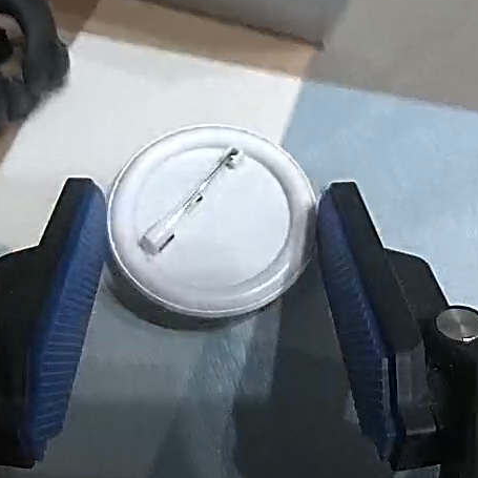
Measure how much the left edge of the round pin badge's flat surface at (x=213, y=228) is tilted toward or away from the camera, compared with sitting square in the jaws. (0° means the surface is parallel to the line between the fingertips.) 1 degree toward the camera
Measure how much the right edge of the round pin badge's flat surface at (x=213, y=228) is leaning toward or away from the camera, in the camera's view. 1 degree away from the camera
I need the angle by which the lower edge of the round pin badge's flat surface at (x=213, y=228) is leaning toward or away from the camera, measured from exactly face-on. 19 degrees toward the camera
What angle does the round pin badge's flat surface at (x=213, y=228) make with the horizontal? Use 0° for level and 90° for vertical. 11 degrees
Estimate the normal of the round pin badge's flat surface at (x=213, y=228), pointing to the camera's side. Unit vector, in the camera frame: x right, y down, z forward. (0.06, -0.30, -0.95)
